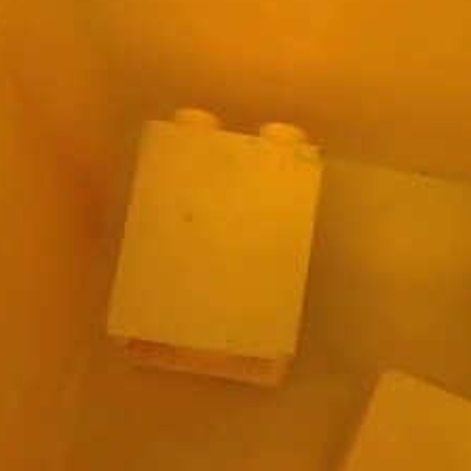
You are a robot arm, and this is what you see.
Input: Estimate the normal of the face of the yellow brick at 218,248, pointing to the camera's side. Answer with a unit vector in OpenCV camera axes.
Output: (0.01, -0.30, -0.95)
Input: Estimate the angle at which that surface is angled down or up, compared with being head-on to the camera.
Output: up by 17°
